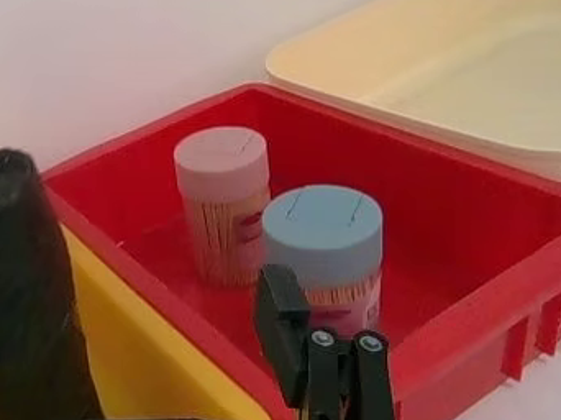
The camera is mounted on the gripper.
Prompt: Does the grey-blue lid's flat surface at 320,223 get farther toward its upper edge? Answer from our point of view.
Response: yes

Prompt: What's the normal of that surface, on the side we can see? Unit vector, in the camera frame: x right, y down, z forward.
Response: (-0.03, -0.82, -0.57)

